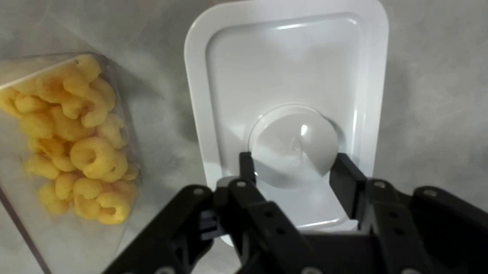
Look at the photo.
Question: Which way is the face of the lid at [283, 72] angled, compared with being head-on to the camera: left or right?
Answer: Right

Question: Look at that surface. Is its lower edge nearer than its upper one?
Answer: Nope

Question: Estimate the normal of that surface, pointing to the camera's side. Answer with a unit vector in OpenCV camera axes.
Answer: x=0.08, y=0.41, z=-0.91

